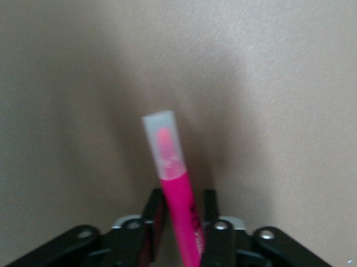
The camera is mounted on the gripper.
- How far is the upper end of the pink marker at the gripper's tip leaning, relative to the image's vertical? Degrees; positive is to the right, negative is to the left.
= -15
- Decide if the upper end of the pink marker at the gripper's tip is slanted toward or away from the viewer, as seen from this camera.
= Toward the viewer.
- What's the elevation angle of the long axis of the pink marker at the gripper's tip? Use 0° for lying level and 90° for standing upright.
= 3°.
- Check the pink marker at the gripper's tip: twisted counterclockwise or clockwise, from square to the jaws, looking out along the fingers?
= Counterclockwise.
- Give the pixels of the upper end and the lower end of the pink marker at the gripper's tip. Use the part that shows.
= (x=157, y=113) and (x=197, y=266)
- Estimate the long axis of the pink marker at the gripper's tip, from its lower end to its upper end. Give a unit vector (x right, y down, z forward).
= x=-0.25, y=-0.96, z=-0.14
